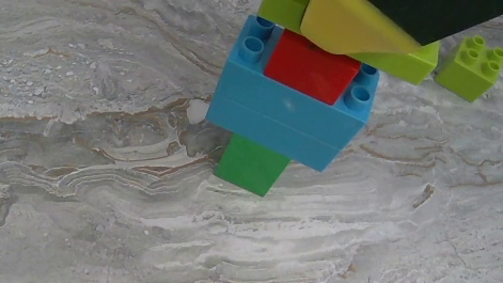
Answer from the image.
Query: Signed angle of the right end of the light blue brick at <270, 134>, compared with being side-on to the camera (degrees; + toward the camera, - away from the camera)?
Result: -3
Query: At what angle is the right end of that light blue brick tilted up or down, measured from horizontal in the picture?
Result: down by 24 degrees
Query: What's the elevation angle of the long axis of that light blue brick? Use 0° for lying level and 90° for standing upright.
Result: 2 degrees
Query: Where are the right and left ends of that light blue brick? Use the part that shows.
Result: <333, 162> and <209, 107>
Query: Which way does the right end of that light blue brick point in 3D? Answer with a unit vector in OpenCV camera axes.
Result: (0.91, 0.42, 0.02)
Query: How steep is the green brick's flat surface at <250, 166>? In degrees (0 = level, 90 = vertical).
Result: 88 degrees
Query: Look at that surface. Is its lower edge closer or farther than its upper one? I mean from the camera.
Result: farther
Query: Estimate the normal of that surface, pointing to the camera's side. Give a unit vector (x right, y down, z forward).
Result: (-0.26, 0.68, -0.68)
